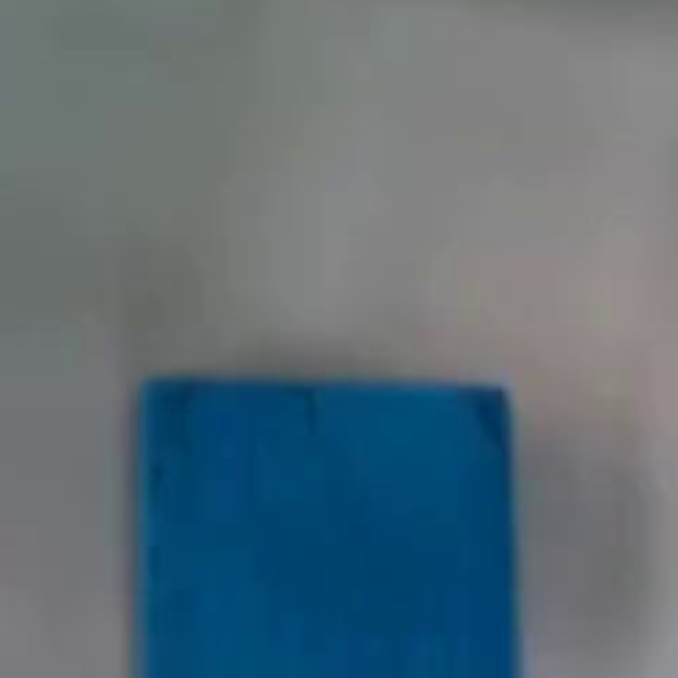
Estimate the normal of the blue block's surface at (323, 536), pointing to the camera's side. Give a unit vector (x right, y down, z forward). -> (0.14, -0.17, -0.98)
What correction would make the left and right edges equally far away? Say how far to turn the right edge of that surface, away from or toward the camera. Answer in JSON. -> {"turn": "toward", "degrees": 8}
